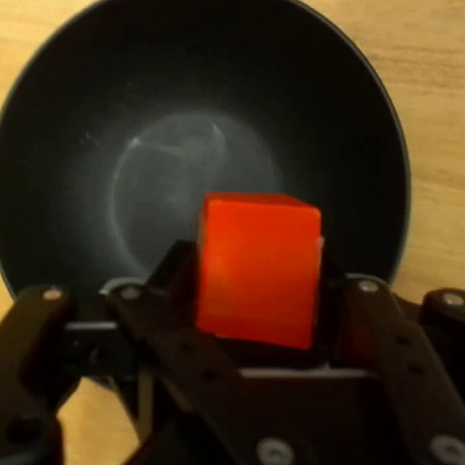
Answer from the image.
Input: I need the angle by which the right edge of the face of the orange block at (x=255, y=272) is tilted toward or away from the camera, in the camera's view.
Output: Away by 5 deg
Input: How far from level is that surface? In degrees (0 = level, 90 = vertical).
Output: 4 deg
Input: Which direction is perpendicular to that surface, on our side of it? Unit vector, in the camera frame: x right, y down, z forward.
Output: x=0.05, y=-0.02, z=-1.00
